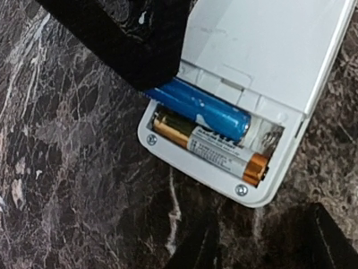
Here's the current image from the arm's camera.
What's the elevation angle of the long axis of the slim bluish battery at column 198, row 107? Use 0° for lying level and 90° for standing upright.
5°

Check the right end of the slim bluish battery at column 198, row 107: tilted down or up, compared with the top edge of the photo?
Down

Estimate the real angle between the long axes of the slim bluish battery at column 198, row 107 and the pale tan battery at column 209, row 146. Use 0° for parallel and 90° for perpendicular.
6°

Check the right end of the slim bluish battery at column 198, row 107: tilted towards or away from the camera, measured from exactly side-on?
Towards the camera

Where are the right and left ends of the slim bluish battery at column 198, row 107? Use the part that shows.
column 247, row 130 and column 150, row 82

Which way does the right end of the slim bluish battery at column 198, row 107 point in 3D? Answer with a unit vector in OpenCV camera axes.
x=0.84, y=0.44, z=-0.33

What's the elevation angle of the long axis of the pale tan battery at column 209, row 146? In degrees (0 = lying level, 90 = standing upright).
1°

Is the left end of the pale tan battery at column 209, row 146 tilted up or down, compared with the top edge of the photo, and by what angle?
28° up

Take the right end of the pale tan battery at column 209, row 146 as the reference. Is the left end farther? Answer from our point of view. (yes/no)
Yes

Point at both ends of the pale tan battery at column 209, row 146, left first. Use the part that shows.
column 155, row 115 and column 265, row 174

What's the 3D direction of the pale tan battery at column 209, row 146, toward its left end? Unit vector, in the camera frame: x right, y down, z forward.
x=-0.79, y=-0.45, z=0.43

